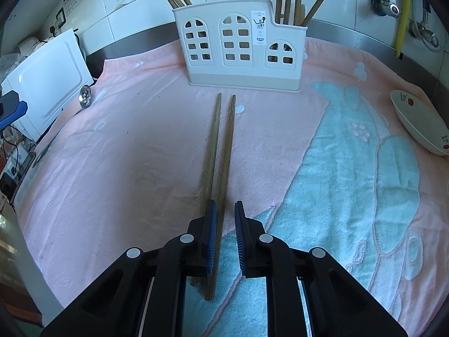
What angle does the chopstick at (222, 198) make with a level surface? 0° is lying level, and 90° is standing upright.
0°
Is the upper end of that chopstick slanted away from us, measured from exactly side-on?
Yes
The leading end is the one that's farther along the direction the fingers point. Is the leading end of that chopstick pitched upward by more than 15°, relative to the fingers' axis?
Yes
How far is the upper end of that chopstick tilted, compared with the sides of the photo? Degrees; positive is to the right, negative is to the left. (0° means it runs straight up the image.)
6
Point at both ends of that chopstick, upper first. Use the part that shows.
(233, 94) and (210, 301)
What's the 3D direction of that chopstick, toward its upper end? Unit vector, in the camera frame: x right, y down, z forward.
[0.09, -0.81, 0.58]
